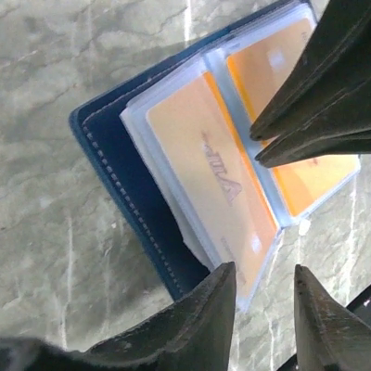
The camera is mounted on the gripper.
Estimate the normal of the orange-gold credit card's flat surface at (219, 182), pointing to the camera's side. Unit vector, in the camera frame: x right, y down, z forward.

(0.68, -0.14, -0.72)

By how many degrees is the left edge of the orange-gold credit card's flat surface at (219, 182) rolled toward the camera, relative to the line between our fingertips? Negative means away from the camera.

56

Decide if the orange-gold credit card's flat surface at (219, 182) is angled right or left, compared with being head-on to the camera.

right

